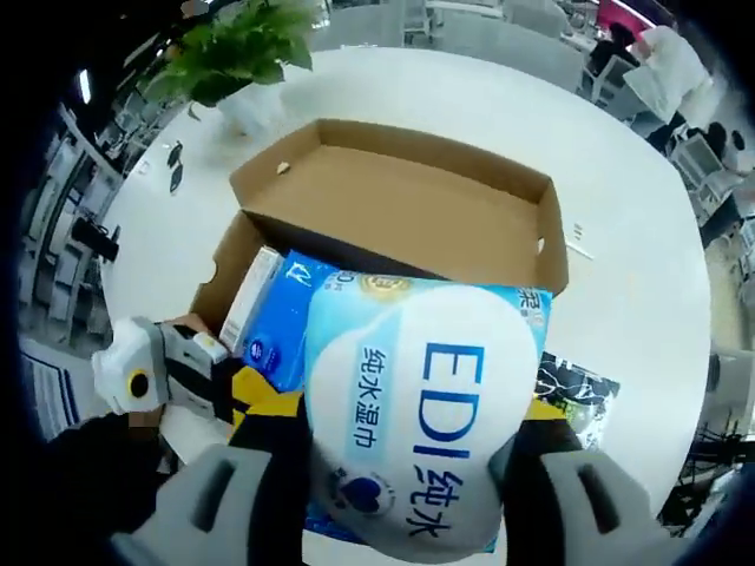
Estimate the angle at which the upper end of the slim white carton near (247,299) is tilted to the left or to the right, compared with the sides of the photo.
25 deg right

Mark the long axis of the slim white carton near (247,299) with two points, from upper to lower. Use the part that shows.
(272,249) and (226,350)

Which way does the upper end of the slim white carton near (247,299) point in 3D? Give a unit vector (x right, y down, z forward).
(0.39, -0.88, 0.25)

